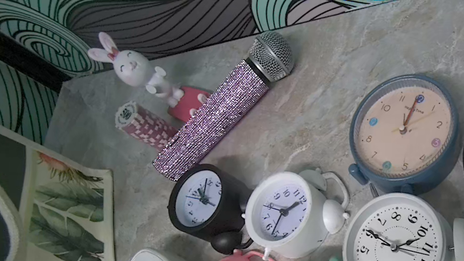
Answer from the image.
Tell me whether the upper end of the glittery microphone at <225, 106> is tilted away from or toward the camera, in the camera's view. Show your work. Ends: upper <285, 40>; lower <163, 174>
Axis, lower to upper (right, down, forward): x=0.66, y=-0.73, z=-0.17
Result: Toward.
